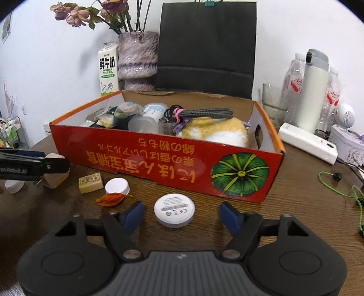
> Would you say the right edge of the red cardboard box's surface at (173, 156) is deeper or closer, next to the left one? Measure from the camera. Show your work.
Normal (right, down, forward): (-0.27, 0.52, -0.81)
Result: Closer.
